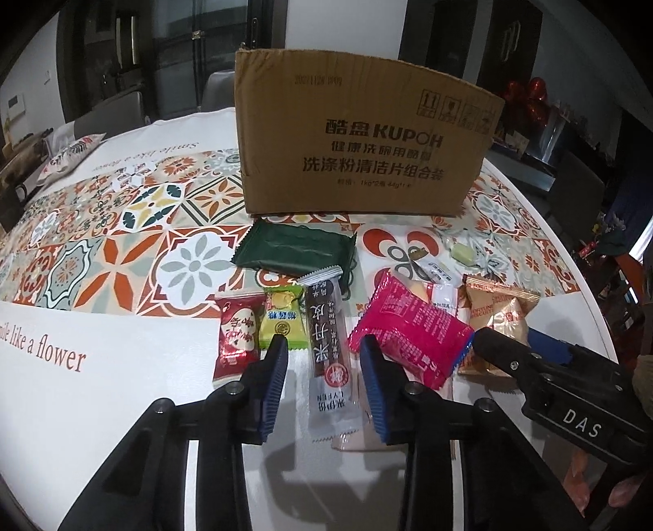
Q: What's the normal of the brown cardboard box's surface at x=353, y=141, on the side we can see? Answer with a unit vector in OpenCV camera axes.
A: x=0.14, y=0.78, z=-0.61
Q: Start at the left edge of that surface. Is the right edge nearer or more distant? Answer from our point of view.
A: more distant
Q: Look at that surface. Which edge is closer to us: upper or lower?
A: upper
